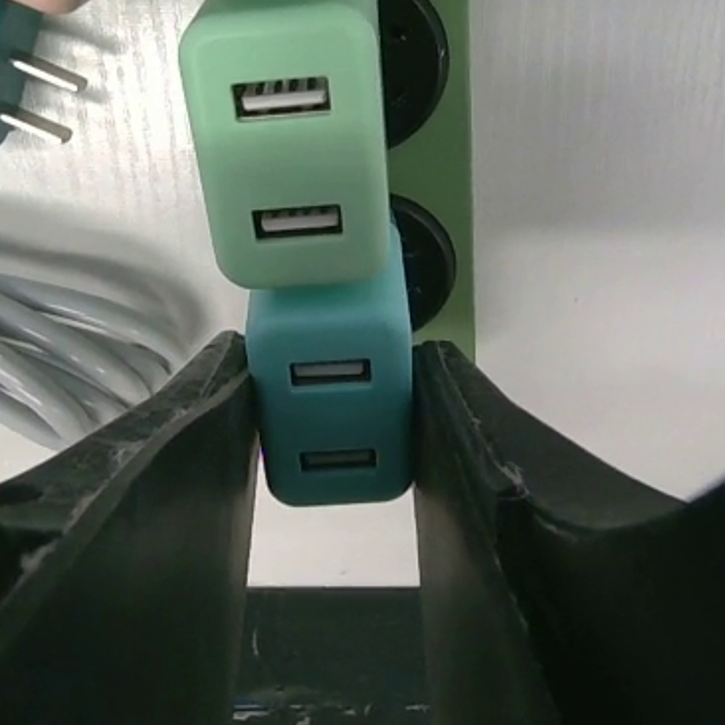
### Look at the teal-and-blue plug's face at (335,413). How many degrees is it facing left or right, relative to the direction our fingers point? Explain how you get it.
Normal (right, down, forward): (0.02, 0.58, -0.82)
Fingers: (-0.01, -0.85, 0.53)
Result: 1° right

